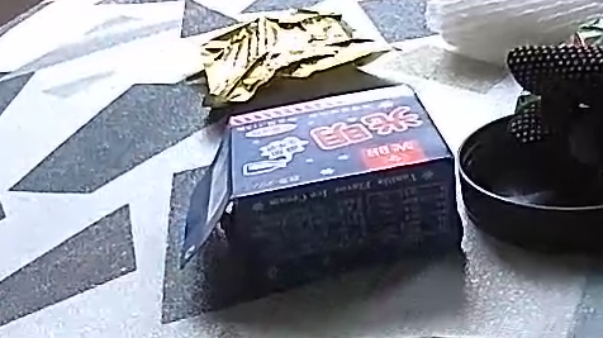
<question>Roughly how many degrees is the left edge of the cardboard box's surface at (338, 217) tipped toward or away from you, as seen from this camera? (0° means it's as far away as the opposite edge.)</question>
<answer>Toward by 8°.</answer>
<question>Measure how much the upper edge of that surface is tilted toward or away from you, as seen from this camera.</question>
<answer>Toward by 30°.</answer>
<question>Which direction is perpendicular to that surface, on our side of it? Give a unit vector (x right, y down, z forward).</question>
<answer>[0.08, 0.43, -0.90]</answer>
